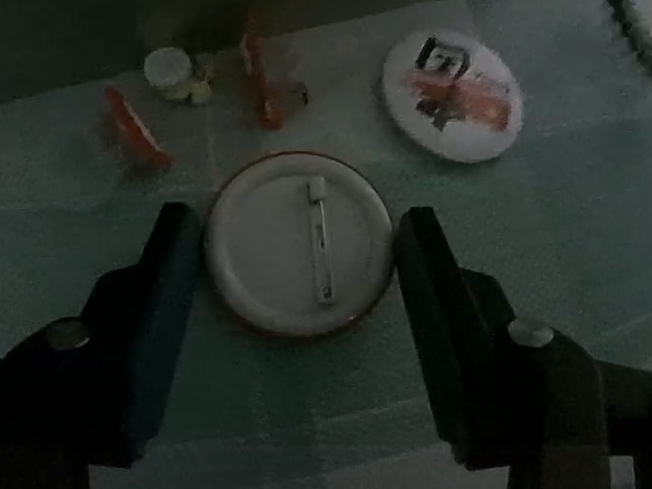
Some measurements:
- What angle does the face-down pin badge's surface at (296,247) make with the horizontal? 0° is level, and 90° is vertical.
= 4°
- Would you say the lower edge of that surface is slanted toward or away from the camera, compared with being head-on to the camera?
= toward the camera
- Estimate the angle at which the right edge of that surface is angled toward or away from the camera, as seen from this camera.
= 4° away from the camera
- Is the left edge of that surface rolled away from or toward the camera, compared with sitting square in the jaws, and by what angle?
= 3° toward the camera
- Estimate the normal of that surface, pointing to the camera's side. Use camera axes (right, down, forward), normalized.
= (0.11, -0.20, -0.97)
